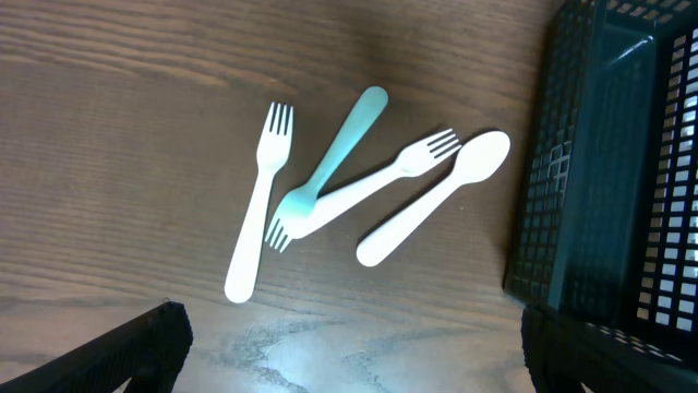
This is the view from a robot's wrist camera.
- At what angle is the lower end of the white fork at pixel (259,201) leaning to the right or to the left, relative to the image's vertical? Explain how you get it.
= Ends: lower (234,302); upper (283,104)
Result: 14 degrees left.
